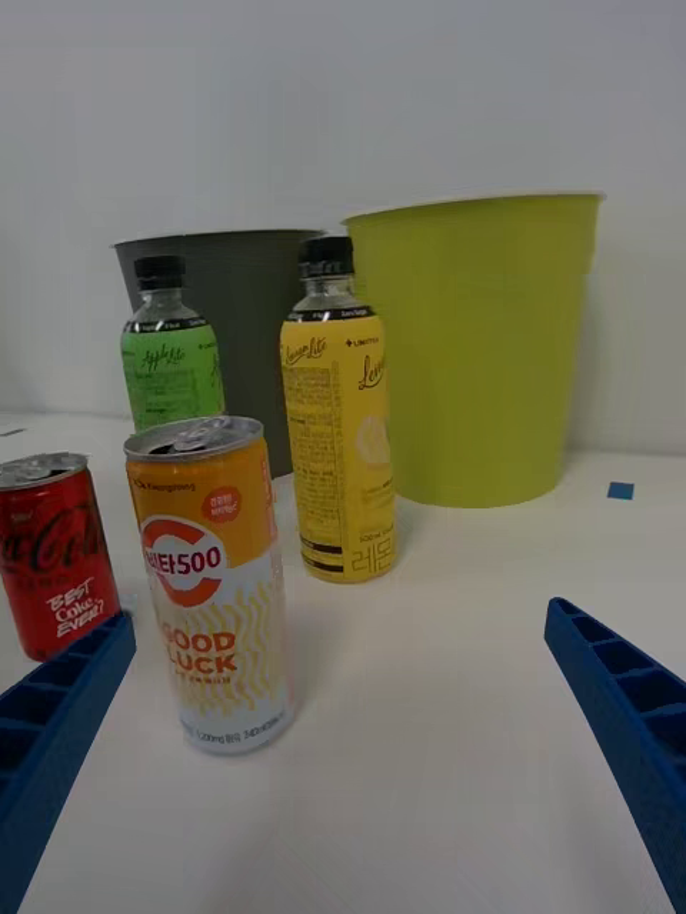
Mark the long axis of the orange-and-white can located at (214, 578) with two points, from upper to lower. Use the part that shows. (186, 419) and (244, 751)
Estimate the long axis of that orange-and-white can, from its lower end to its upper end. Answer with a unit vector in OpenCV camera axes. [-0.08, -0.94, -0.32]
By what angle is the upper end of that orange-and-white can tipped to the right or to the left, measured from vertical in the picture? To the left by 10°
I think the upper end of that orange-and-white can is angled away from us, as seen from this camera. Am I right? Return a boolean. False
